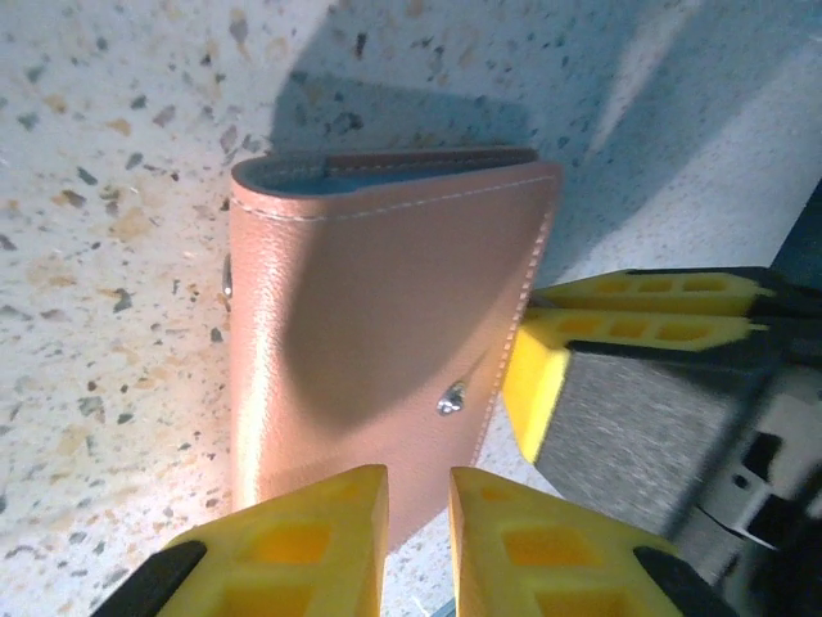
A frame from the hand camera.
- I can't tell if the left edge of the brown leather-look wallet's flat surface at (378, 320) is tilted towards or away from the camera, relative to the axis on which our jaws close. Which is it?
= Towards
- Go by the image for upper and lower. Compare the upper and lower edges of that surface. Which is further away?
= Lower
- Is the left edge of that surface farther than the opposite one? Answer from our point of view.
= No
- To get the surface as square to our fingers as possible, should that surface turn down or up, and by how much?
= Turn it 11 deg up
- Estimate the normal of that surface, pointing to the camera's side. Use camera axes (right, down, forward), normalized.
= (0.65, 0.46, -0.60)
